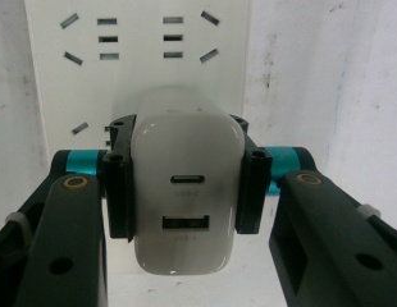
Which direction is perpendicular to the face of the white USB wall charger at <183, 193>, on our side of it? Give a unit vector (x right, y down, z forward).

[0.14, 0.32, -0.94]

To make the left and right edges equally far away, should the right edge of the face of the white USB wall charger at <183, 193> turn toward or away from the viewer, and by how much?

turn it toward the viewer by 6°

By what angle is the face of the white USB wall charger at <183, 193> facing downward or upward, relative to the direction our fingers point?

downward by 1°

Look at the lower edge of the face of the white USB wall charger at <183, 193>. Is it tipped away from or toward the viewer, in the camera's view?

away from the viewer

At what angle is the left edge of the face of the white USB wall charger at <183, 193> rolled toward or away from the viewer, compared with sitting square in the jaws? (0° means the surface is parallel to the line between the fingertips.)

away from the viewer by 1°

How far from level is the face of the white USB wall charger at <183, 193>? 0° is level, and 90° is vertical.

2°

